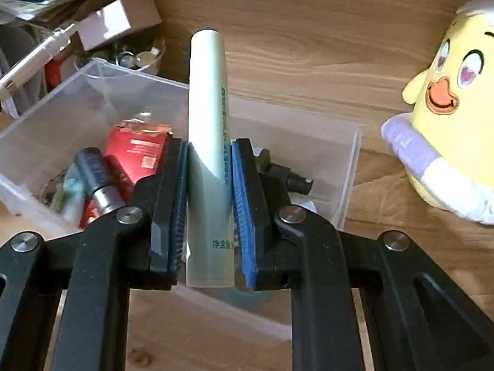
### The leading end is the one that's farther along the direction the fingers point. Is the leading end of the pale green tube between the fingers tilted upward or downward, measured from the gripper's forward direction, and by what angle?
36 degrees upward.

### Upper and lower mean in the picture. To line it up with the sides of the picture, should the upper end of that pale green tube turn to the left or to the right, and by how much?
Turn it 2 degrees to the right.

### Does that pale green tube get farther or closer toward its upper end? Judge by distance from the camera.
Farther.

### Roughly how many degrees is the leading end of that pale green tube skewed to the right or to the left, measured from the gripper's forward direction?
1 degree to the left.

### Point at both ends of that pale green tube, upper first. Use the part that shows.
column 205, row 29 and column 212, row 287

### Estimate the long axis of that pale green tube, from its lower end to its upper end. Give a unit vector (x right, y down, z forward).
[-0.08, -0.94, 0.32]

